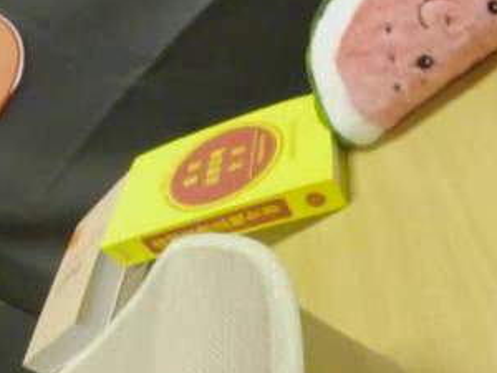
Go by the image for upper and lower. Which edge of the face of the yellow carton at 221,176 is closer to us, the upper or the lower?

Lower.

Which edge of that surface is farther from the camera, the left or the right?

Left.

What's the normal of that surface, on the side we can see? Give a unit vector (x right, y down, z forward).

(-0.48, -0.64, -0.60)

